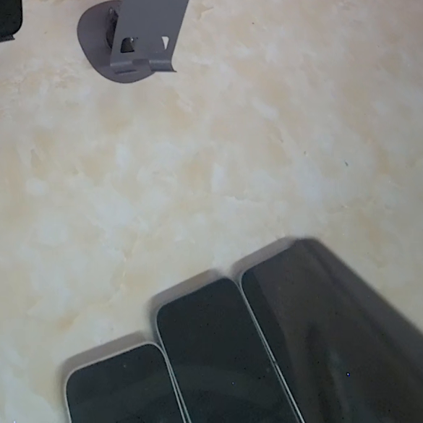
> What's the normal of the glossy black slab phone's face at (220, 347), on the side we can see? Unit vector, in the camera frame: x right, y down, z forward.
[0.43, -0.24, -0.87]
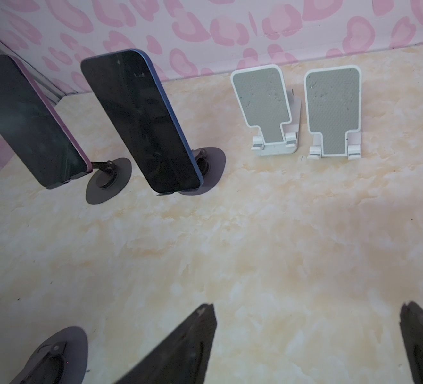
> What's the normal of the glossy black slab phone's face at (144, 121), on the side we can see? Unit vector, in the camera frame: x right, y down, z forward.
[-0.38, 0.54, -0.75]
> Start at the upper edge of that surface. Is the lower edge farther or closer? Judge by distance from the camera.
Farther
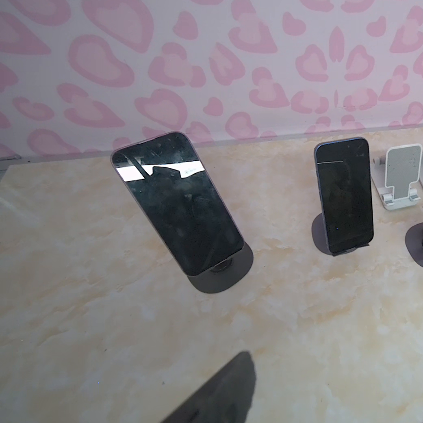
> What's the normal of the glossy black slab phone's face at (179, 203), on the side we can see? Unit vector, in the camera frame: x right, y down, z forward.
[0.08, 0.10, -0.99]
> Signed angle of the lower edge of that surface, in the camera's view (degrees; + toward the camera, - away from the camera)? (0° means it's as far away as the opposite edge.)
-5
